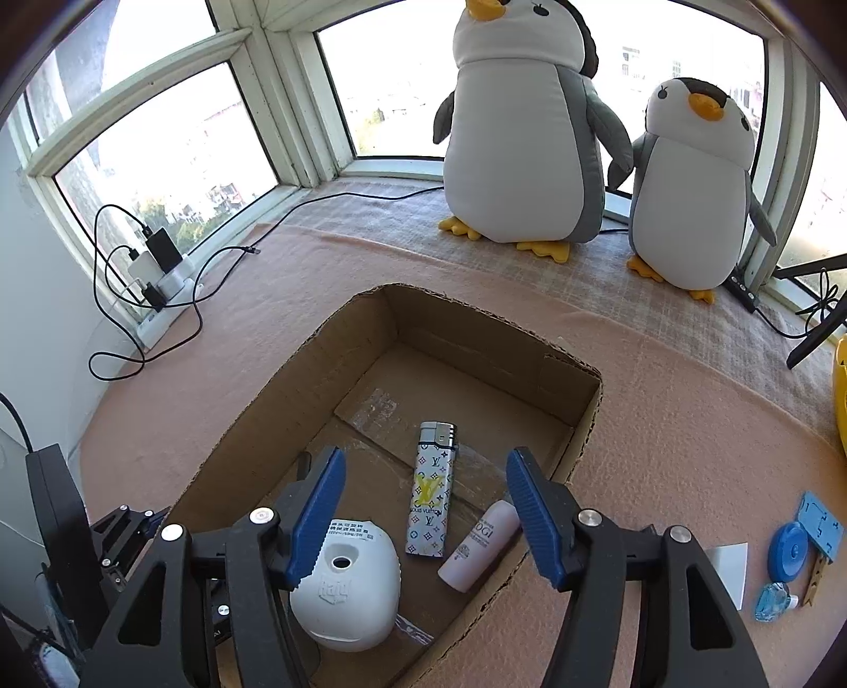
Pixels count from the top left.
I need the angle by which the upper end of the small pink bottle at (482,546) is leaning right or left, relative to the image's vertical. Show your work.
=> Ends: upper (512,505); lower (449,586)
Result: Right by 38°
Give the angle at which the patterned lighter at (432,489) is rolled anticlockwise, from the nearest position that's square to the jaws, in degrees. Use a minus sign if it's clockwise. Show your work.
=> Ends: upper (442,422); lower (421,556)
Axis, lower to upper (right, down, forward): x=0.16, y=-0.84, z=0.51
Fingers: x=0.00, y=-0.18, z=0.98
Result: -12
